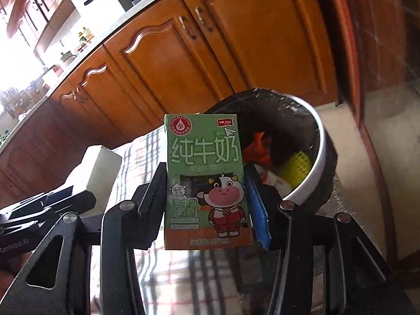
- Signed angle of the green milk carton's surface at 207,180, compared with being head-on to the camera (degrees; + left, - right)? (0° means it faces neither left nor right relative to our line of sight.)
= -6
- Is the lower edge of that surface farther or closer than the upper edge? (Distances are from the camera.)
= Closer
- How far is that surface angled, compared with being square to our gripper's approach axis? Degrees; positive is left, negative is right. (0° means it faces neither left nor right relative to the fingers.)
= -6
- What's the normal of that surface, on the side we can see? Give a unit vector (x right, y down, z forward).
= x=0.11, y=-0.27, z=-0.96
